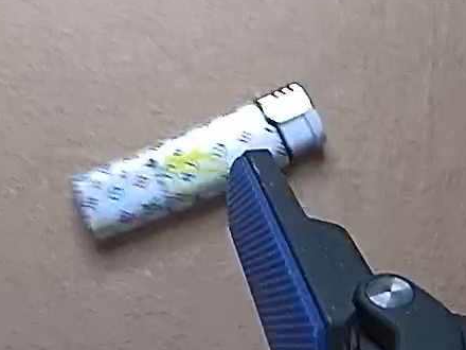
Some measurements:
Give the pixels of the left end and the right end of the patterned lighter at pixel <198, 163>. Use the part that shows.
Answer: <82, 223> and <311, 98>
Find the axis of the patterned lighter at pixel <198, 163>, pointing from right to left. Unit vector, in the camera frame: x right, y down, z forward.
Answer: x=-0.87, y=0.48, z=-0.07
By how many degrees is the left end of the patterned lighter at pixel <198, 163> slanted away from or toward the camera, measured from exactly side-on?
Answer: toward by 2°
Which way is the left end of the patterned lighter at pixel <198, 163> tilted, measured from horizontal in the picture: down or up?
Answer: down
